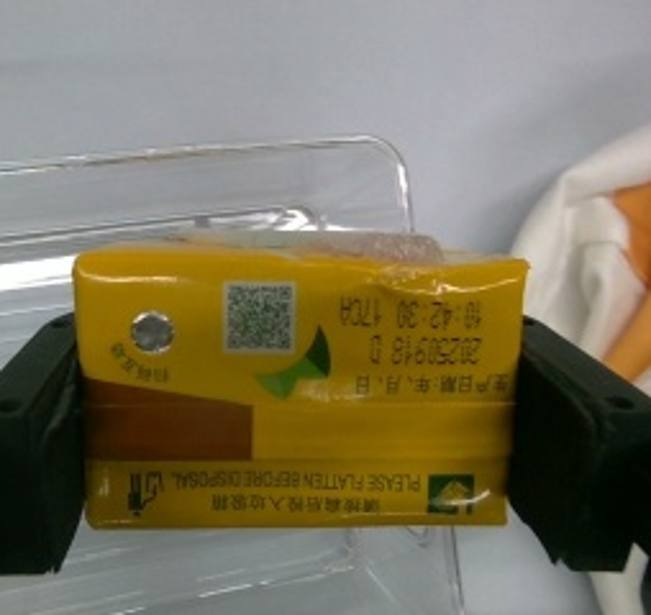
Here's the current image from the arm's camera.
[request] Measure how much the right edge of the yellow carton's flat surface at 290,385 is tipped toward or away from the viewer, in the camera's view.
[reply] 6° away
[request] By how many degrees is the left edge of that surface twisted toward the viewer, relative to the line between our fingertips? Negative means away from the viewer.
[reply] 0
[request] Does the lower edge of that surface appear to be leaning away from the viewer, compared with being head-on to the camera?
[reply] yep
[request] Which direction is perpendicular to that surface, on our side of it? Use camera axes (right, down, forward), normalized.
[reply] [0.15, 0.19, -0.97]
